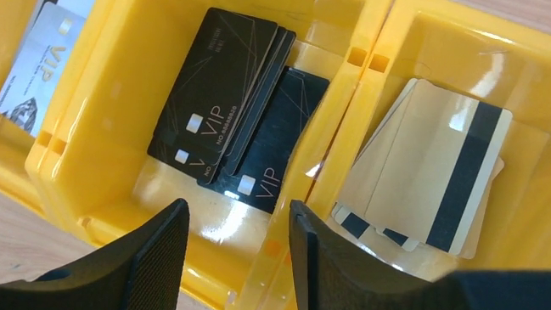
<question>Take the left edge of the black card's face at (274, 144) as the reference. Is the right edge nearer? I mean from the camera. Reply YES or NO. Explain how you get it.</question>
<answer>Normal (right, down, forward): x=-0.16, y=-0.11, z=-0.98
Result: YES</answer>
